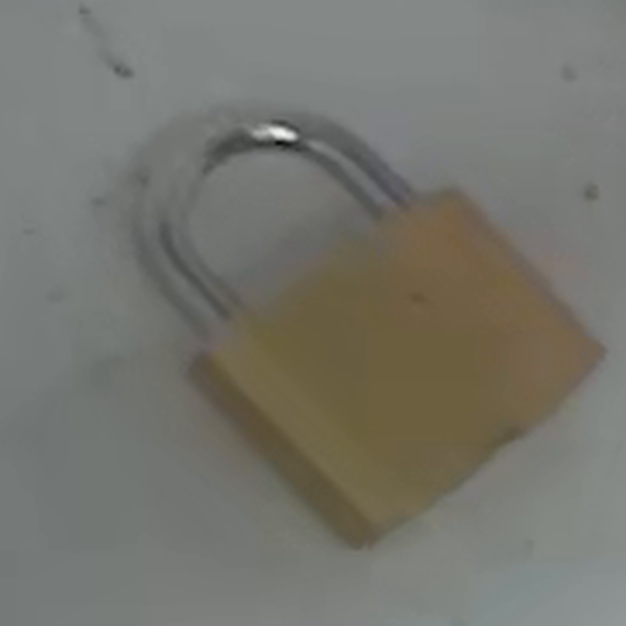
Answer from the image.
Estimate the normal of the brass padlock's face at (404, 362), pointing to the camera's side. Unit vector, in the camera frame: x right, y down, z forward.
(0.15, -0.22, -0.96)
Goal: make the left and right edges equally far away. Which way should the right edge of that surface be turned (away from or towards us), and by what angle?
turn it towards us by 10°
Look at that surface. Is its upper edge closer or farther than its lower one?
farther
